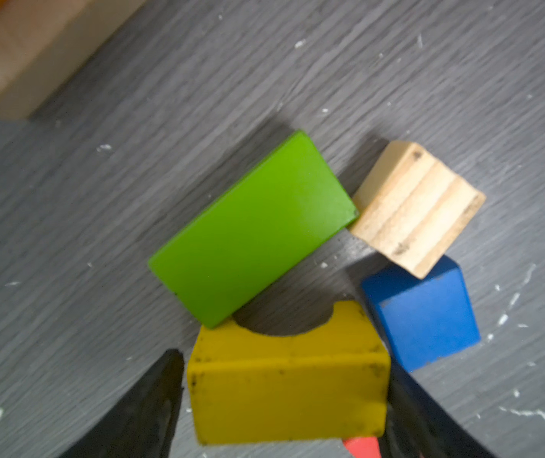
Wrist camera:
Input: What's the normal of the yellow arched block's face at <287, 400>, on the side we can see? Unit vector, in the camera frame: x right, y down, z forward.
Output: x=0.02, y=0.26, z=-0.97
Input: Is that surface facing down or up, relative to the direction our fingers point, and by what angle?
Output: Up by 14 degrees
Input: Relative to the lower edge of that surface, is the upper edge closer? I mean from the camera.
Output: Yes
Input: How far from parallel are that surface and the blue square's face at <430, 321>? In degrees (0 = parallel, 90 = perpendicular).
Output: 2 degrees
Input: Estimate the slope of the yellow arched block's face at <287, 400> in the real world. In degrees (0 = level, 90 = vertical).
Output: 2 degrees
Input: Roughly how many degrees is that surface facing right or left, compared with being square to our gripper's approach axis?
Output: 0 degrees
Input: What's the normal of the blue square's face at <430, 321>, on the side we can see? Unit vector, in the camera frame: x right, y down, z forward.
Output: x=0.00, y=0.30, z=-0.95
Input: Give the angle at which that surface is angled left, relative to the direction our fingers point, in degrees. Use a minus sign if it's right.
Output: 1
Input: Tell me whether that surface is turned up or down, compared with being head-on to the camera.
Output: Down
